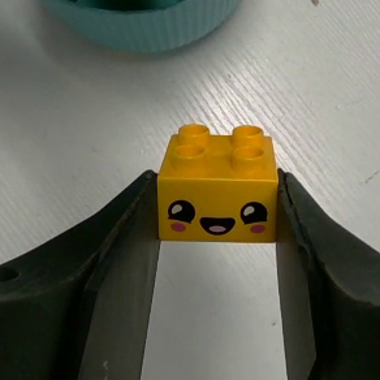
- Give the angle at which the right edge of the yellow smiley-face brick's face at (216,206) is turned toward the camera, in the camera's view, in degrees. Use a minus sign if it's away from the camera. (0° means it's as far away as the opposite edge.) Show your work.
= Normal (right, down, forward): (-0.07, 0.47, -0.88)
Result: 2
